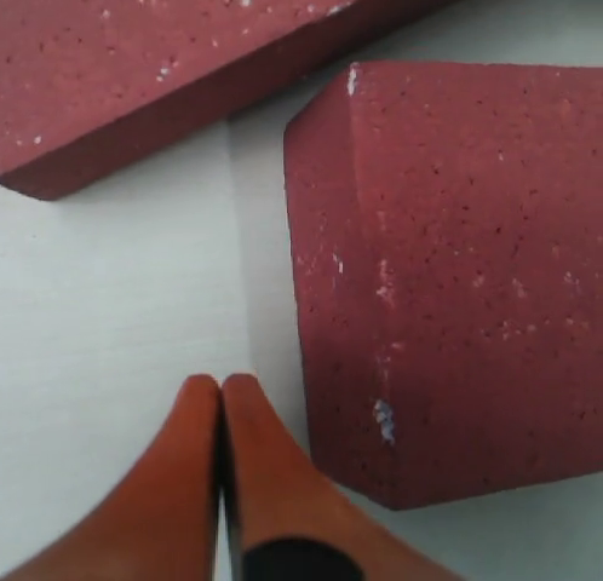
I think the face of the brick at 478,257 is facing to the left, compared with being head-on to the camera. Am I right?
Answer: No.
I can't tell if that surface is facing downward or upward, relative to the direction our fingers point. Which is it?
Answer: Upward.
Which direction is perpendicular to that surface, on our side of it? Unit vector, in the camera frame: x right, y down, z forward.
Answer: (0.38, -0.04, -0.92)
